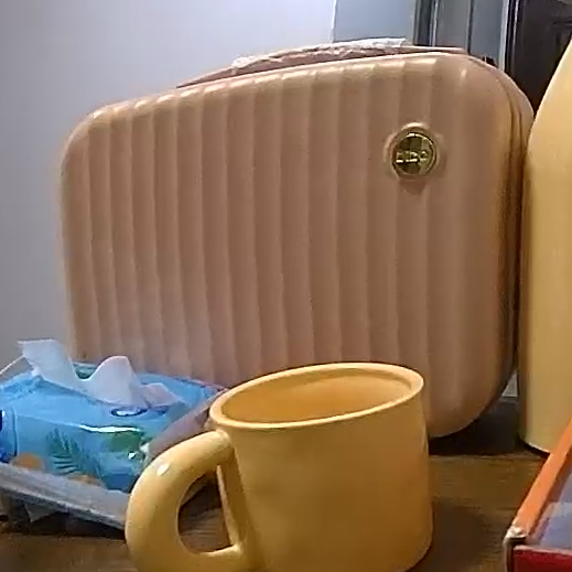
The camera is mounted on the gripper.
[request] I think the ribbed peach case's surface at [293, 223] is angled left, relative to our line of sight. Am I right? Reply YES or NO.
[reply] YES
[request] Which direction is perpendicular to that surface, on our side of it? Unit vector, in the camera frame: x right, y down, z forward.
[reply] x=-0.41, y=0.14, z=-0.90
